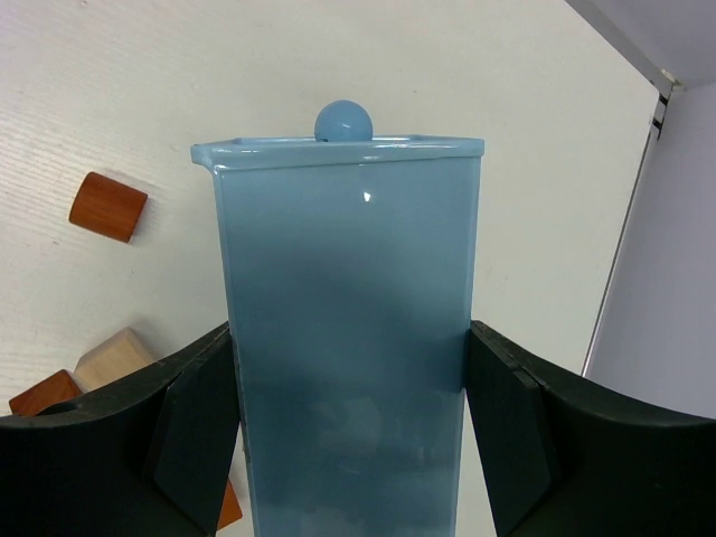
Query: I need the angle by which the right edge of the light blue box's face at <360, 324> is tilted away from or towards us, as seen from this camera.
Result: 12° away
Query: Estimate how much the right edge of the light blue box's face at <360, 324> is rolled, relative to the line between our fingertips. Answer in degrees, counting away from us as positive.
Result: 11
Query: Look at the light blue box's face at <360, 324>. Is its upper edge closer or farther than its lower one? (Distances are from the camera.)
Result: closer
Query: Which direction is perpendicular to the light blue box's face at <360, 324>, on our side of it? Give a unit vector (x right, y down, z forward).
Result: (0.19, 0.26, -0.95)
